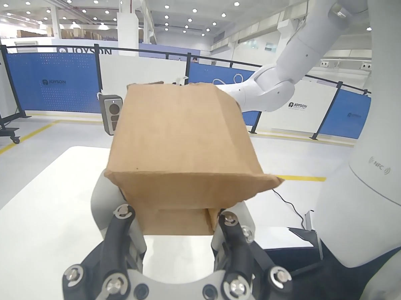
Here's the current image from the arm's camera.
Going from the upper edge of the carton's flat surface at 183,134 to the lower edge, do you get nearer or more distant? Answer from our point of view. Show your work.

Normal (right, down, forward): [0.14, -0.67, -0.73]
Result: nearer

